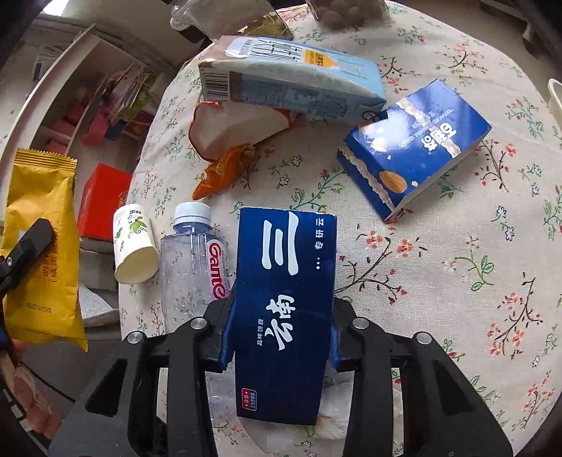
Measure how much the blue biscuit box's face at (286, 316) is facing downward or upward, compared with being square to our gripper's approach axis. Up by 19°
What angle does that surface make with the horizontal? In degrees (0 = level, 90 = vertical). 23°
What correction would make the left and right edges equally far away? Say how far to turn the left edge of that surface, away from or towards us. Turn it towards us by 5°
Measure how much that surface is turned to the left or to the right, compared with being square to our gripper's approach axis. Left by 7°
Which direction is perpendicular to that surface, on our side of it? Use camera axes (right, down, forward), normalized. [-0.11, -0.08, -0.99]
